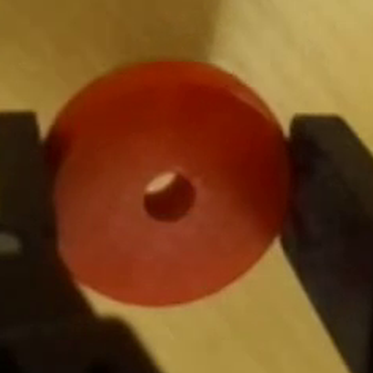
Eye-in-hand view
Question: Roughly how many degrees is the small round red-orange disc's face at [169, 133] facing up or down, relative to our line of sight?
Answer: down by 19 deg

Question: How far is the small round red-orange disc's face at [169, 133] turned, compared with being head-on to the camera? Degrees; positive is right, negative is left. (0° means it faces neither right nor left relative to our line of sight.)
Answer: 21

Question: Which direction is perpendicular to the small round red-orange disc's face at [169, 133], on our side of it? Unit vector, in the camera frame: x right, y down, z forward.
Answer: x=0.35, y=0.35, z=-0.87

